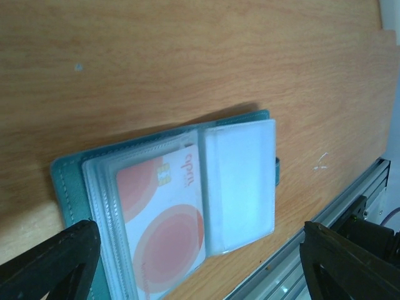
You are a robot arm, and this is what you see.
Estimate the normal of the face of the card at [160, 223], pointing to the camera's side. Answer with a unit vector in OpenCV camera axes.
[0.70, 0.16, -0.69]
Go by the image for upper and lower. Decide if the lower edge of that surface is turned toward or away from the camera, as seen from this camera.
Away from the camera
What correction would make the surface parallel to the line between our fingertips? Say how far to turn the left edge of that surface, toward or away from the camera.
Turn it away from the camera by 45°
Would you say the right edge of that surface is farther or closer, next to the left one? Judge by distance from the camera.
Farther
